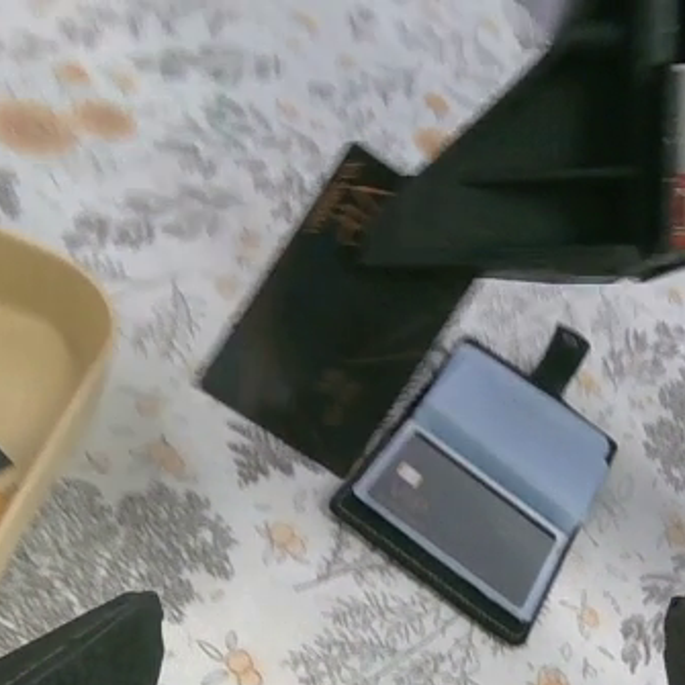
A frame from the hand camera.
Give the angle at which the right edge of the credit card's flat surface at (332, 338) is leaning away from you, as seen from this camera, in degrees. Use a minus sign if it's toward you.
-3
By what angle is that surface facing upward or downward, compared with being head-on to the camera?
4 degrees up
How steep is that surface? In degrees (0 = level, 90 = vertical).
46 degrees
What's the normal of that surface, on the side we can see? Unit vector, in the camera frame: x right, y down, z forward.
x=-0.05, y=-0.07, z=-1.00
